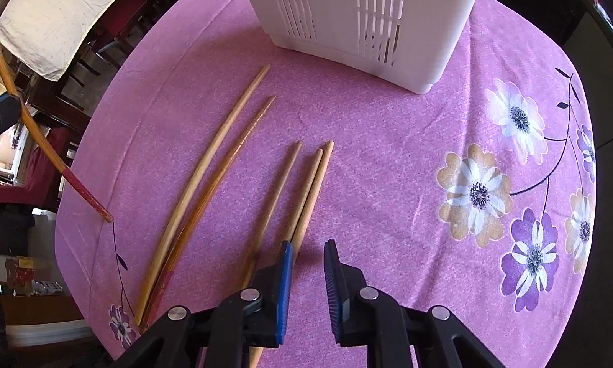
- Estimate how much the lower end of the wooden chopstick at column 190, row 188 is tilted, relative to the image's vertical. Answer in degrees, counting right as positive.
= -27
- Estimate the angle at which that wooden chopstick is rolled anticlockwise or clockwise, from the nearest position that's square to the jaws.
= 30 degrees clockwise.
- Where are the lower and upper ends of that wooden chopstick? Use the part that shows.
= column 137, row 324 and column 269, row 64
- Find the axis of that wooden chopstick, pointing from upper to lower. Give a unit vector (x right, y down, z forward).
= x=-0.48, y=0.87, z=-0.12
